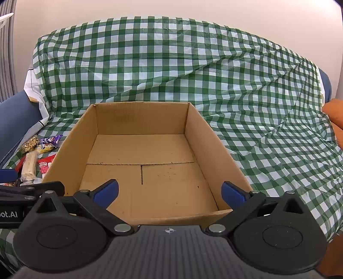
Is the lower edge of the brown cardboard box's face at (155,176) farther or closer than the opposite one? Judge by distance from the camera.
closer
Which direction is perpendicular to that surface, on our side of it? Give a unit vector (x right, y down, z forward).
[0.05, -0.84, -0.55]
